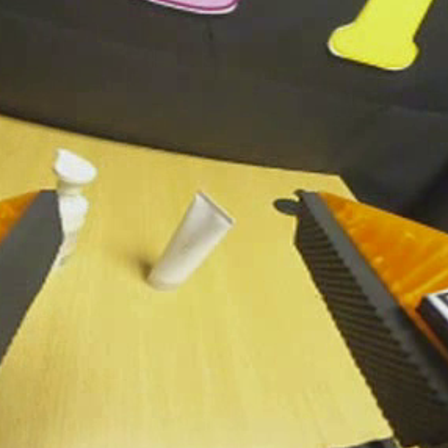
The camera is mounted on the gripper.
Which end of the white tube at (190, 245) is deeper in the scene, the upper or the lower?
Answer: the lower end
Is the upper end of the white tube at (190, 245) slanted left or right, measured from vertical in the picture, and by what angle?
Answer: 35 degrees right
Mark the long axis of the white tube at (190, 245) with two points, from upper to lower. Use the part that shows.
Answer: (220, 200) and (158, 288)
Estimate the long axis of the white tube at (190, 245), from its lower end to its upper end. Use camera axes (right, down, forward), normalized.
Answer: (0.39, -0.66, -0.64)
